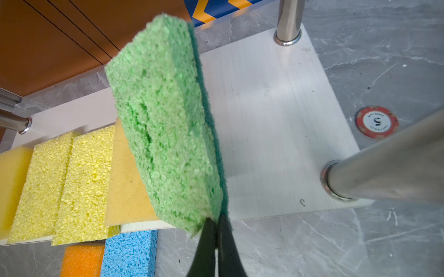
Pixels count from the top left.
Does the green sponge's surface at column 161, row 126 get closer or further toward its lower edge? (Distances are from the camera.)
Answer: Further.
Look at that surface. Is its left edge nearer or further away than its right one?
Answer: Further away.
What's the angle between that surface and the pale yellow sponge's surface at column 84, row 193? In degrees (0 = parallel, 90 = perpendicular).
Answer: 39 deg.
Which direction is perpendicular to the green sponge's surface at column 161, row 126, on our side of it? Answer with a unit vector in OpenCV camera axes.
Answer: x=-0.52, y=0.30, z=-0.80
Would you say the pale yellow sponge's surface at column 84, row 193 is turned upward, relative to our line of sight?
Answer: Yes.
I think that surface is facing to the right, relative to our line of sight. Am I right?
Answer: No.
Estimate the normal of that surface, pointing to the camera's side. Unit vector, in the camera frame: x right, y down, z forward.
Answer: x=-0.25, y=-0.30, z=-0.92
